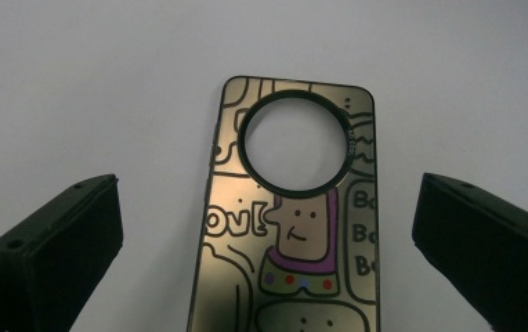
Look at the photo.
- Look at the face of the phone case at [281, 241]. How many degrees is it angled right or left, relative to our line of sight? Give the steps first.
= Normal (right, down, forward): x=0.08, y=-0.29, z=-0.95
Result: 8 degrees right.
